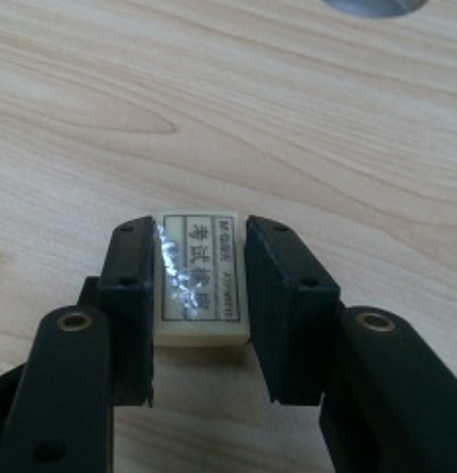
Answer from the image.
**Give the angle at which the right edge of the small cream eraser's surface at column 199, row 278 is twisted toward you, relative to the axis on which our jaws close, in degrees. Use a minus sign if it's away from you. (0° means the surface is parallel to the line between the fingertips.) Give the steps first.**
Normal (right, down, forward): x=0.19, y=-0.46, z=-0.87
Line between the fingertips: x=0.99, y=0.01, z=0.17
Result: -2

